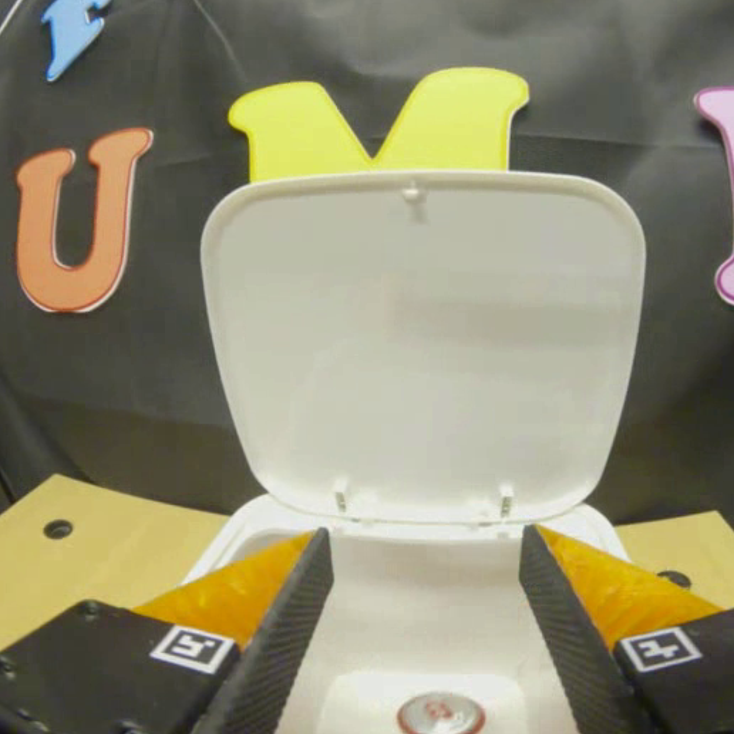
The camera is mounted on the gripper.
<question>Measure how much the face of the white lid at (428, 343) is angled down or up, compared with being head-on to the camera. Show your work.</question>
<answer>Normal (right, down, forward): (-0.19, 0.39, -0.90)
Result: down by 20 degrees</answer>
